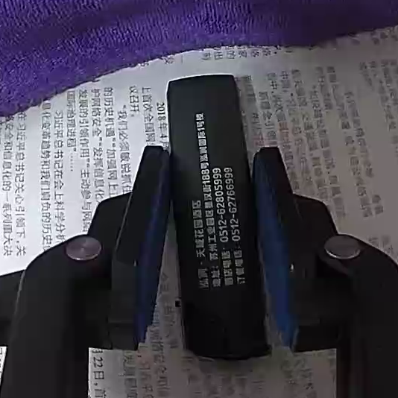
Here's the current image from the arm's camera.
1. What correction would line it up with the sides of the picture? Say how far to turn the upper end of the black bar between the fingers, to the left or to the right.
Turn it right by 5 degrees.
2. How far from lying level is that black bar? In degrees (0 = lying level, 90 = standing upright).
3 degrees.
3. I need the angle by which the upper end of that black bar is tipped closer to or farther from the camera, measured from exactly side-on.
Farther by 8 degrees.
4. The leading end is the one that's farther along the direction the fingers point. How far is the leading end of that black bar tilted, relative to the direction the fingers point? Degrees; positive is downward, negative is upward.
-45
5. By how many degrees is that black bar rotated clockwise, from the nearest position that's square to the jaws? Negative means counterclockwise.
-6
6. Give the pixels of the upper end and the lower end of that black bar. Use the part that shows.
column 202, row 76 and column 226, row 361
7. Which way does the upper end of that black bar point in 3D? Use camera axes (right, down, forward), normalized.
(-0.07, -0.98, 0.17)
